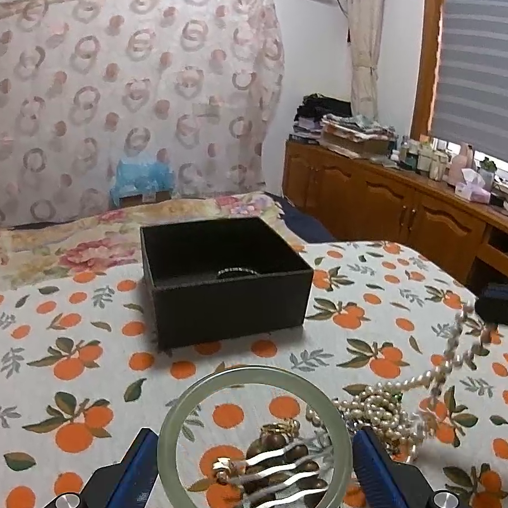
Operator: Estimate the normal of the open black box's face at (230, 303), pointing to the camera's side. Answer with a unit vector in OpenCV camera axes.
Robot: (0.35, 0.44, -0.83)
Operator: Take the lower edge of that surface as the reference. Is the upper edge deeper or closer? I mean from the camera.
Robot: closer
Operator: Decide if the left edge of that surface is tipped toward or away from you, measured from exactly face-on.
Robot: toward
